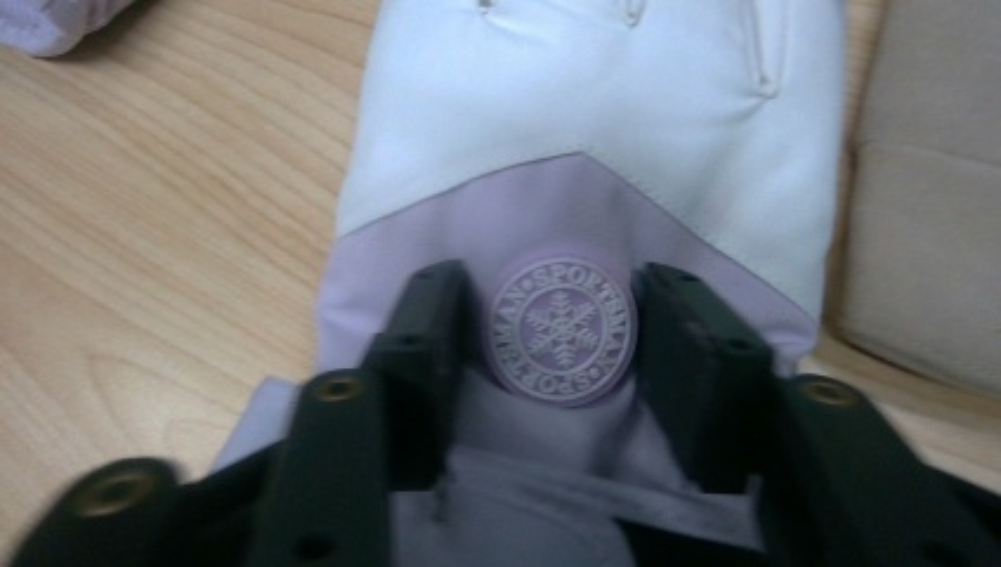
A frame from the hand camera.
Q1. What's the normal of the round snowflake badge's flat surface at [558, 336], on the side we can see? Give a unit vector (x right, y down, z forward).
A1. [-0.01, 0.09, -1.00]

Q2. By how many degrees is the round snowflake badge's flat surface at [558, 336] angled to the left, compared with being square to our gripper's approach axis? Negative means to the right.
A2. 1

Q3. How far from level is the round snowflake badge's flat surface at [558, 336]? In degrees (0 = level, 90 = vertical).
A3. 28 degrees

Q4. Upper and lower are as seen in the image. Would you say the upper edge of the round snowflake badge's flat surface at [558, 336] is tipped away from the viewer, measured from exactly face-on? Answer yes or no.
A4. no

